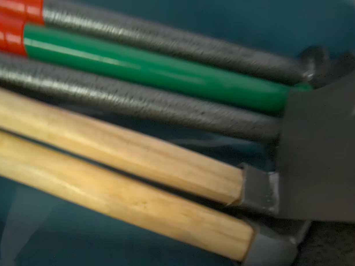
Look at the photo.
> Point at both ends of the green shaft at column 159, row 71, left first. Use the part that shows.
column 23, row 38 and column 285, row 102
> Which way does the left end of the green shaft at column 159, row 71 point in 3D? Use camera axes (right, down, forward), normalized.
(-0.95, -0.19, -0.24)
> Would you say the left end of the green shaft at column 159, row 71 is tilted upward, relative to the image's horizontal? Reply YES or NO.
YES
